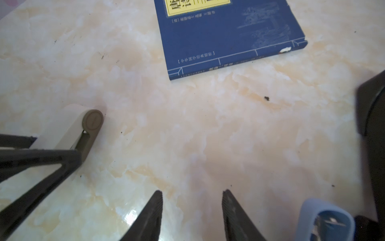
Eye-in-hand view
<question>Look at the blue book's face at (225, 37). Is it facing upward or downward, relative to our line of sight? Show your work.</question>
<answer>Normal (right, down, forward): (-0.02, -0.22, -0.98)
Result: Up.</answer>
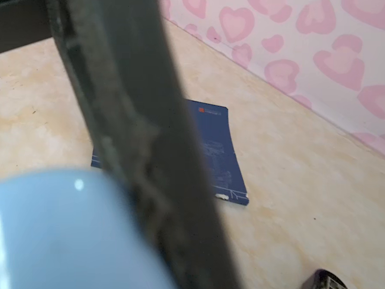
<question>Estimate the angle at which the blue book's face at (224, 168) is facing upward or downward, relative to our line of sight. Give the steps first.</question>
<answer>Normal (right, down, forward): (0.34, -0.61, -0.71)
Result: Up by 38°.</answer>
